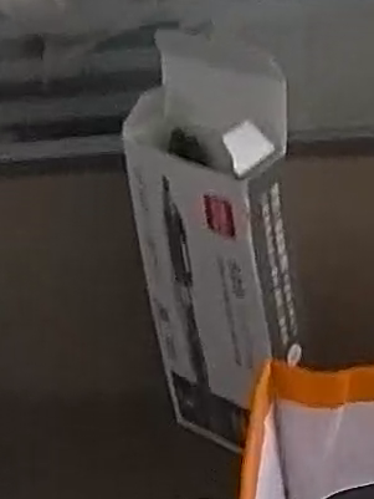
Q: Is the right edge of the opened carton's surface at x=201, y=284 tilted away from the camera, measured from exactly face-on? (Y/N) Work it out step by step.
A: Normal (right, down, forward): x=-0.72, y=0.43, z=-0.54
Result: N
